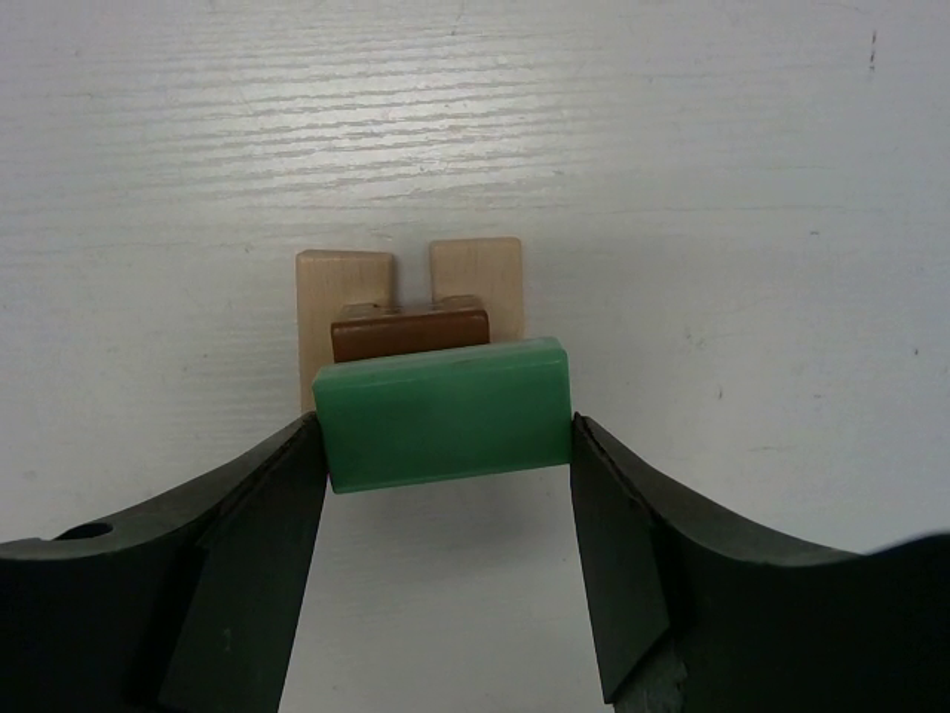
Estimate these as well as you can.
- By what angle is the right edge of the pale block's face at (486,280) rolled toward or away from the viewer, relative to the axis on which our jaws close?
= away by 4°
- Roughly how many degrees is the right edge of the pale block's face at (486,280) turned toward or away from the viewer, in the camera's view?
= away by 5°
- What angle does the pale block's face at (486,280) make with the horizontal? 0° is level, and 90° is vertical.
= 2°
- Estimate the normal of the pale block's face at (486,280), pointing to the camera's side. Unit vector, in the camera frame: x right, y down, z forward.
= x=0.07, y=0.23, z=-0.97
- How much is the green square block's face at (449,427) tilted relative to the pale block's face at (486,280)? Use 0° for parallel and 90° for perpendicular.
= 1°
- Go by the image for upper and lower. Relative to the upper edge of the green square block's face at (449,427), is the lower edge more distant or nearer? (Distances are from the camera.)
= more distant
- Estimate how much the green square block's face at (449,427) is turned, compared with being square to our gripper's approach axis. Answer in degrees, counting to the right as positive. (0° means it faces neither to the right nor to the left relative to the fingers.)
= 6
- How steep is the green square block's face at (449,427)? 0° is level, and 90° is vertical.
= 2°
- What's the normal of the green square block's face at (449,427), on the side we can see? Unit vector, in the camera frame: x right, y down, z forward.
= x=0.08, y=0.22, z=-0.97
